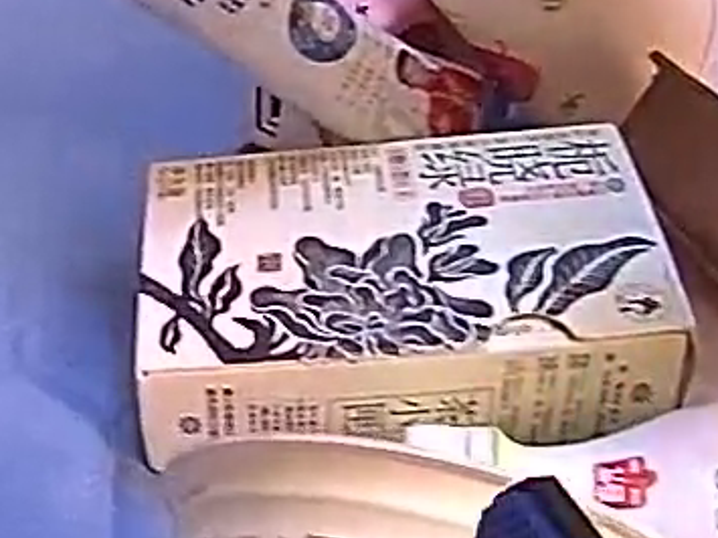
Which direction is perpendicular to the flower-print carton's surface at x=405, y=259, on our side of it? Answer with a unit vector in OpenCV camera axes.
[0.01, -0.73, -0.69]

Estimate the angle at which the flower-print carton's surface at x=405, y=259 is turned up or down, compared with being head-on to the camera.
47° up.

